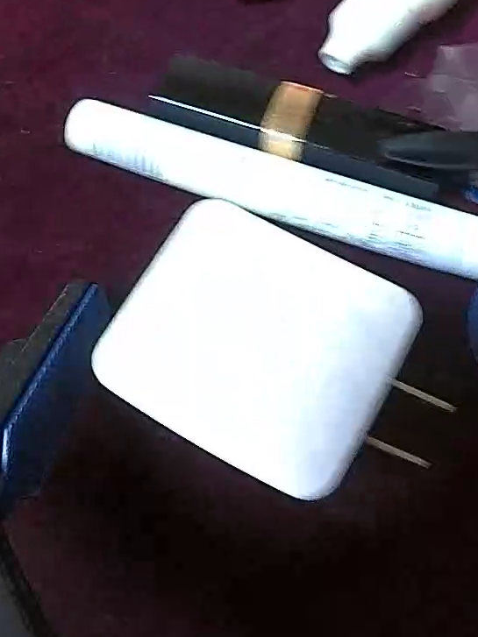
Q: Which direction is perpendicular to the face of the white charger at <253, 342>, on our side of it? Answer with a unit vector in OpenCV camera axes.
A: (-0.05, -0.23, -0.97)
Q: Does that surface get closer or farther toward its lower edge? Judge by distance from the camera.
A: Closer
